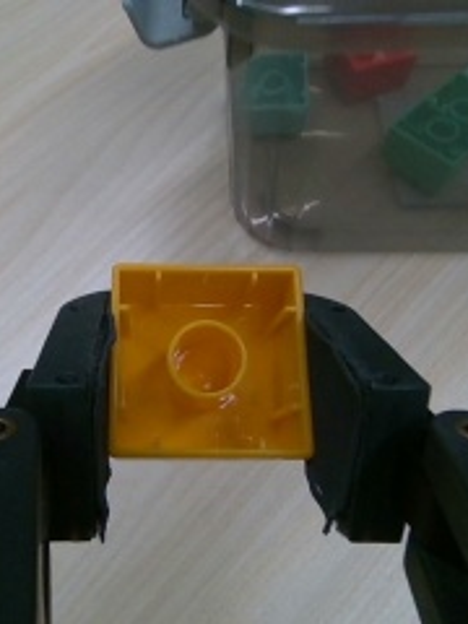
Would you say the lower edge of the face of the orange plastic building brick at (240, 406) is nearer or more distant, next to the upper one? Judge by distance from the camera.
nearer

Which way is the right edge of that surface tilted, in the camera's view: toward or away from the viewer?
away

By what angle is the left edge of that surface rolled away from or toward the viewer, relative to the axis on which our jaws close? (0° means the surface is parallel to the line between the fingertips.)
toward by 2 deg

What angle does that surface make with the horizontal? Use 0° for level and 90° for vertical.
7 deg

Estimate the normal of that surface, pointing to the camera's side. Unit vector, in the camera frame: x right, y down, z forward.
(0.16, -0.46, -0.87)

